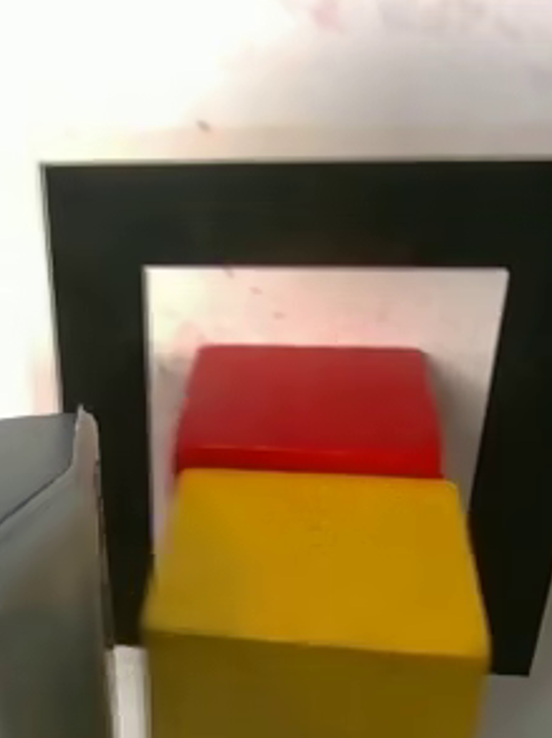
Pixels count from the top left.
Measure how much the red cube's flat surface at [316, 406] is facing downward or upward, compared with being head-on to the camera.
64° up
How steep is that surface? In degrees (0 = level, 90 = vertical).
90°
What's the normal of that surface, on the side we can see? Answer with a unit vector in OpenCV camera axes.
[0.02, -0.91, -0.41]
